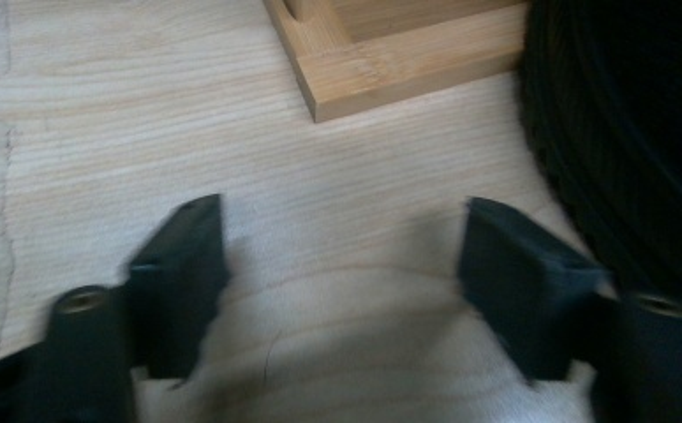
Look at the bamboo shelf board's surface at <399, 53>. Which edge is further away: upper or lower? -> upper
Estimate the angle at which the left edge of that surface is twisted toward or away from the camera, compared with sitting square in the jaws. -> 0°
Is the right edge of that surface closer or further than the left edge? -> further
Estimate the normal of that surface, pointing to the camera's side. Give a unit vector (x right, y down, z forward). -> (0.08, -0.40, -0.91)
